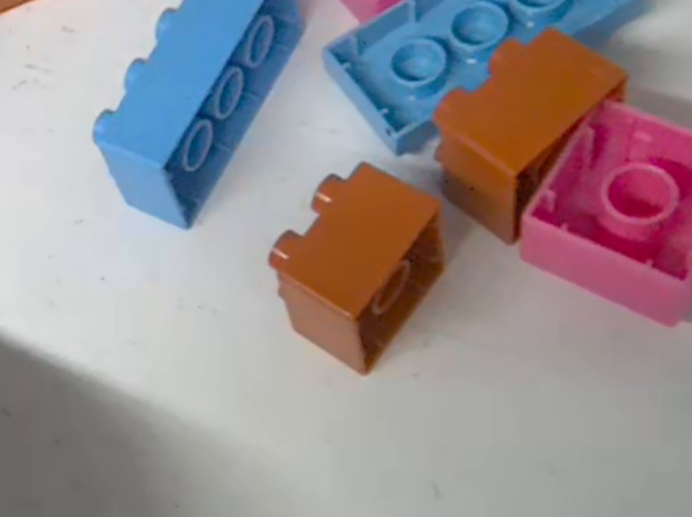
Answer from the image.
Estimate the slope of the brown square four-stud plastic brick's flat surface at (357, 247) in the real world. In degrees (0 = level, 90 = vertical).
0°.

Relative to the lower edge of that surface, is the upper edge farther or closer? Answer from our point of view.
Farther.

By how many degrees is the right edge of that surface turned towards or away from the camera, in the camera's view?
Towards the camera by 5°.

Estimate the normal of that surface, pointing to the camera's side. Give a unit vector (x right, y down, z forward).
x=-0.09, y=-0.44, z=-0.89

